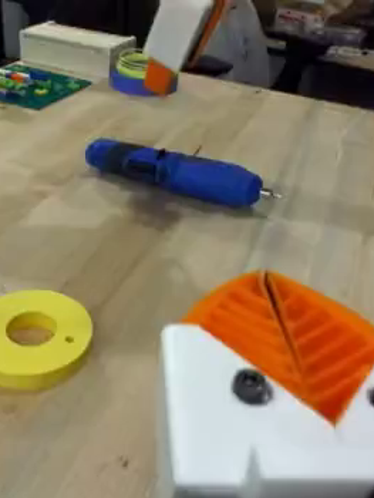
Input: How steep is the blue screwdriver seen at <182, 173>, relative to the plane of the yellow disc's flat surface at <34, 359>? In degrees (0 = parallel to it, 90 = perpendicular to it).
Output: 1 deg.
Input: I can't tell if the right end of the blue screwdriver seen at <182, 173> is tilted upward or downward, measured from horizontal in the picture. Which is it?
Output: Down.
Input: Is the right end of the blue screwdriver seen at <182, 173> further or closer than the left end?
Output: Closer.
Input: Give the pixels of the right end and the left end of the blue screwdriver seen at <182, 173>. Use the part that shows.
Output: <279, 198> and <86, 149>
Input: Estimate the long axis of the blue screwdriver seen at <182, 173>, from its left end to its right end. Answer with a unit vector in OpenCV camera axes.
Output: [0.93, 0.28, -0.22]
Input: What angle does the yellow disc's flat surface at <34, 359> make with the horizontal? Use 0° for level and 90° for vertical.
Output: 1 deg.
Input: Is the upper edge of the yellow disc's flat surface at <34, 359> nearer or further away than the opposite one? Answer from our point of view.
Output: Further away.
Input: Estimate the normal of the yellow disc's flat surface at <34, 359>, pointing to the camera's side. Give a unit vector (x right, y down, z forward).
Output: [0.13, -0.82, -0.56]
